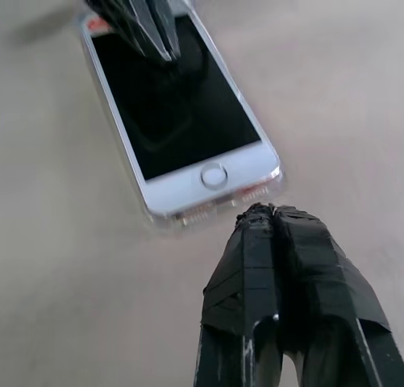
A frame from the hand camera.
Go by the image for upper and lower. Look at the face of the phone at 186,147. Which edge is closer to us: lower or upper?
the lower edge
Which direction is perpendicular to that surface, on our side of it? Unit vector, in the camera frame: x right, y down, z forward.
(0.02, -0.42, -0.91)
